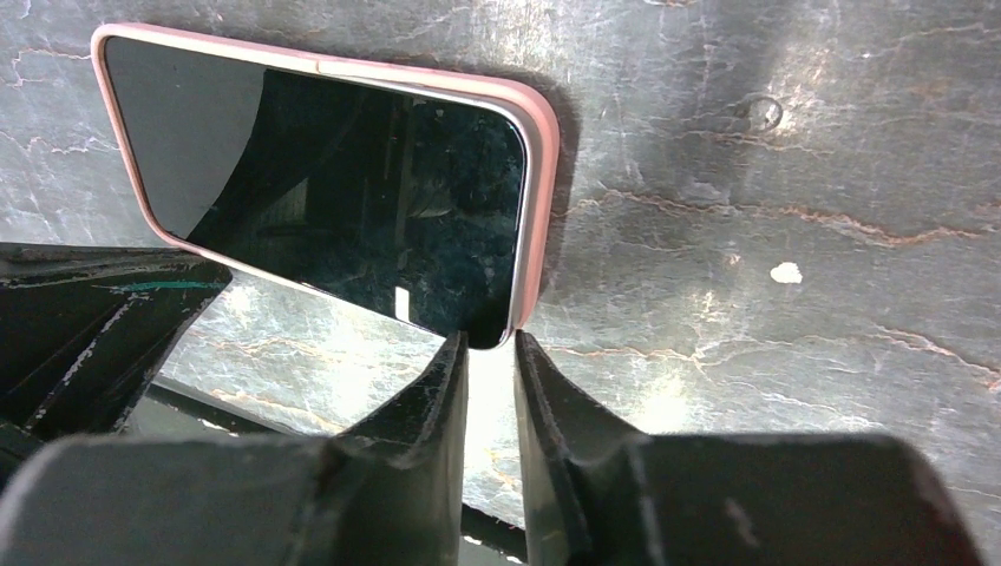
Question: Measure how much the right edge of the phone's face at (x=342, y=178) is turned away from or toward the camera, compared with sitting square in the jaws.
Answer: 22° toward

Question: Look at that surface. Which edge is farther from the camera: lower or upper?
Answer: Lower

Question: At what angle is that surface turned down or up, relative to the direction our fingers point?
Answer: 20° up

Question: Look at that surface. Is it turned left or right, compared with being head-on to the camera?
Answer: Left

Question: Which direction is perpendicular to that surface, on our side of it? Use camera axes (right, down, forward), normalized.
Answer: x=-0.37, y=0.47, z=-0.80

